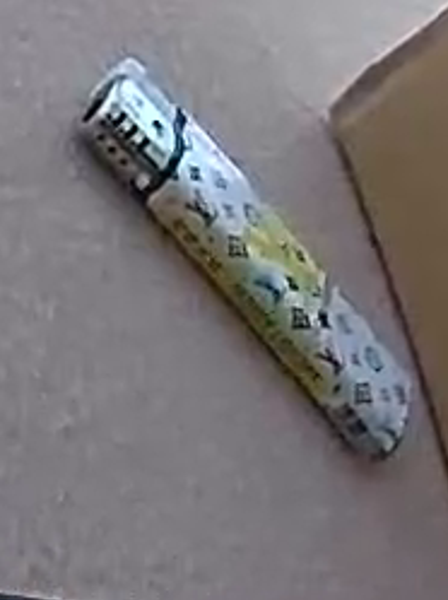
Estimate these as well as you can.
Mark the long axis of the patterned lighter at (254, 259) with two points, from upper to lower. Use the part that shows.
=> (96, 86) and (402, 441)
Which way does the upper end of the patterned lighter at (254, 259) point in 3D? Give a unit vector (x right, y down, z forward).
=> [-0.65, -0.70, -0.30]
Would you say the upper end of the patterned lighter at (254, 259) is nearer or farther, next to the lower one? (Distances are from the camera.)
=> Nearer.
